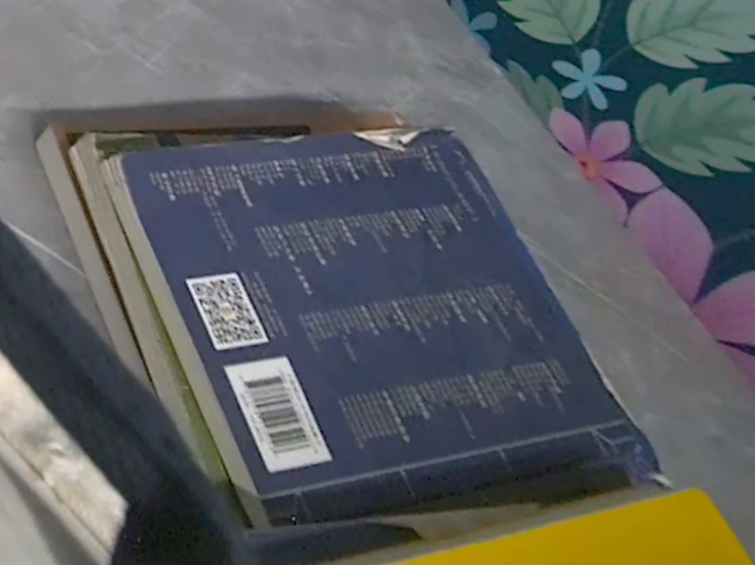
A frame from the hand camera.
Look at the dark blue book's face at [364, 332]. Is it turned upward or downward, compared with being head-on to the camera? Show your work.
Normal (right, down, forward): (0.66, -0.41, -0.64)
Result: Upward.

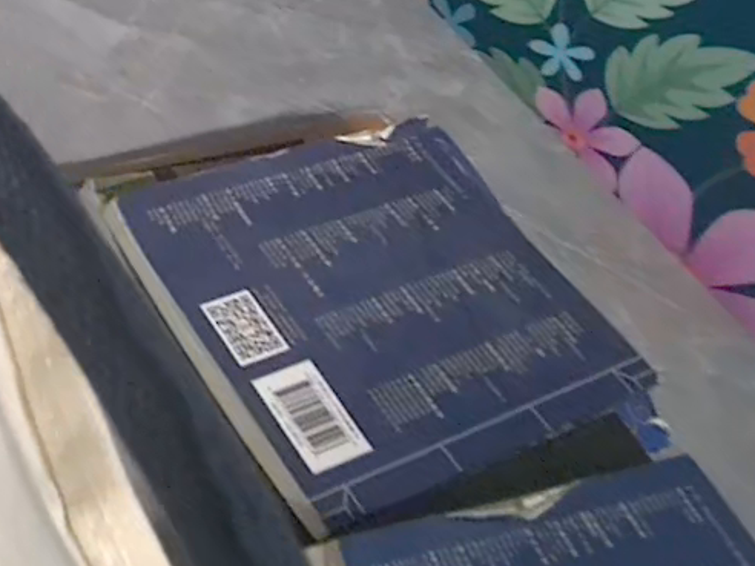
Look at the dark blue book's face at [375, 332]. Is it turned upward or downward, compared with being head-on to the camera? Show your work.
Normal (right, down, forward): (0.54, -0.53, -0.66)
Result: Upward.

